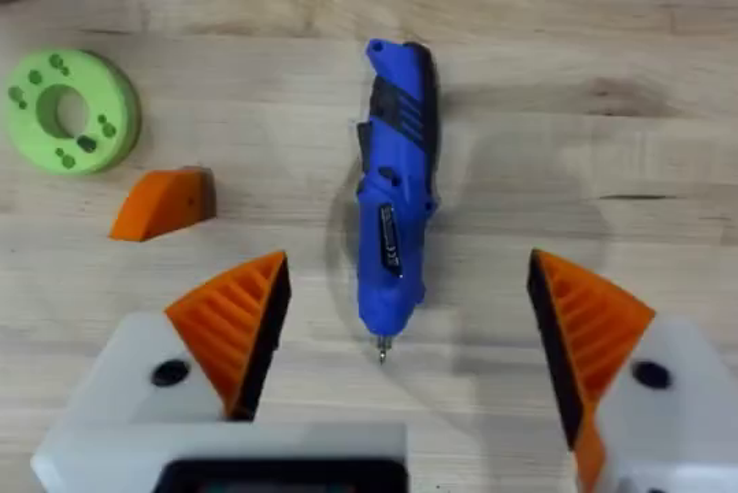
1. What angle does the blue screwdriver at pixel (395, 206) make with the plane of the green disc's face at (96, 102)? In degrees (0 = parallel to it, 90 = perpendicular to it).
3 degrees
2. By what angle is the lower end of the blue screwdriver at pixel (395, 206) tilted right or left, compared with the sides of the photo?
4 degrees left
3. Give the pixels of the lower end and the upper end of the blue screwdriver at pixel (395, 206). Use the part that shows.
(383, 363) and (407, 41)
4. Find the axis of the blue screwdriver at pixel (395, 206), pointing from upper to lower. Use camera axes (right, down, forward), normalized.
[-0.07, 0.99, 0.13]
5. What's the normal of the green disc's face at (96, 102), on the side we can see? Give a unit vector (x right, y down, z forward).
[-0.08, 0.18, -0.98]
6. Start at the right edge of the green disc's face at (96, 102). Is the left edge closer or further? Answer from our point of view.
further
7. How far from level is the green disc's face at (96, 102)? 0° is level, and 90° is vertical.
0 degrees
